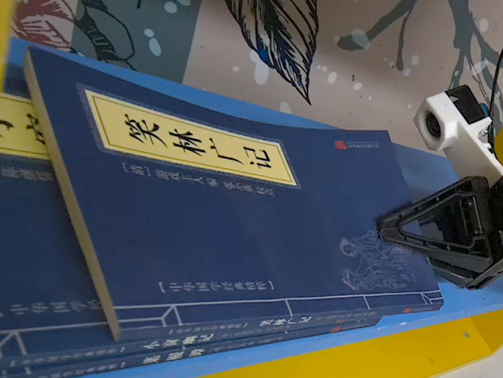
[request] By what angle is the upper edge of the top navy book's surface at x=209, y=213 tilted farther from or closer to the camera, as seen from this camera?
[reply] 39° farther from the camera.
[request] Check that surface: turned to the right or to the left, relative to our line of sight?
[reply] To the right.
